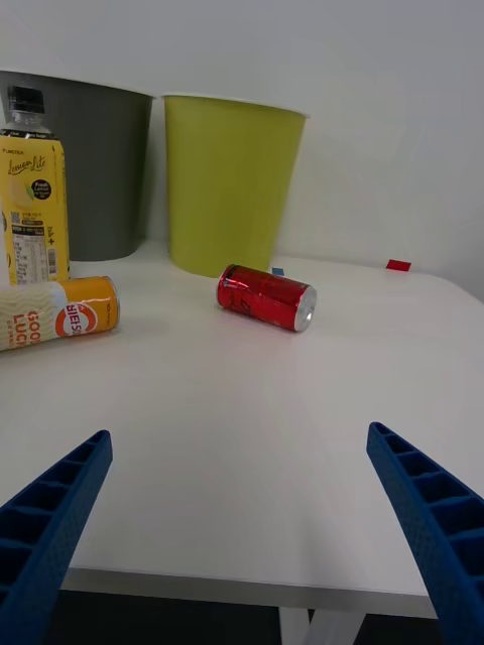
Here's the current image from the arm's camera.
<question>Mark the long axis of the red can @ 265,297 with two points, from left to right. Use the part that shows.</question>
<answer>219,281 and 312,314</answer>
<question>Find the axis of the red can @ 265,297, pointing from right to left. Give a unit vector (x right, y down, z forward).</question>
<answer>[-0.85, -0.34, 0.40]</answer>
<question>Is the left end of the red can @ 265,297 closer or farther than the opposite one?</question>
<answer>farther</answer>
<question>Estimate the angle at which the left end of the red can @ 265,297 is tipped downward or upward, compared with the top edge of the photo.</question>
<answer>up by 20°</answer>
